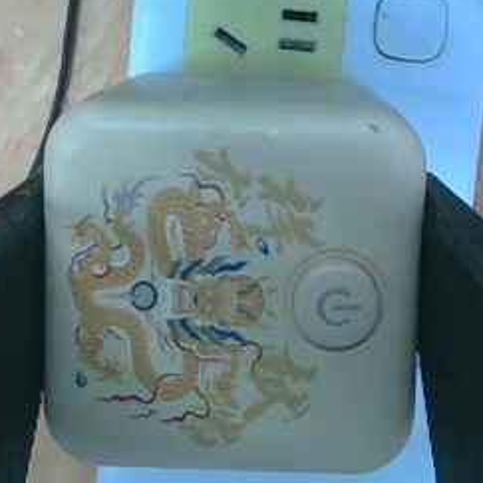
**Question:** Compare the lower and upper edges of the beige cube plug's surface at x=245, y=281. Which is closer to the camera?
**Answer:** The upper edge

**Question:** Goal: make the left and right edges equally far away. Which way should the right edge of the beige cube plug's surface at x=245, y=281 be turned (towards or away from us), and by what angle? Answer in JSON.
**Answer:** {"turn": "away", "degrees": 2}

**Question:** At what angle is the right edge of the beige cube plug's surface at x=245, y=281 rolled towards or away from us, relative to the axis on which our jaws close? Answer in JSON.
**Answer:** {"direction": "none", "degrees": 0}

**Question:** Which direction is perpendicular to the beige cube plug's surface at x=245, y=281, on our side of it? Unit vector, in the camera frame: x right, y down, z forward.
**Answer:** x=-0.04, y=0.22, z=-0.97

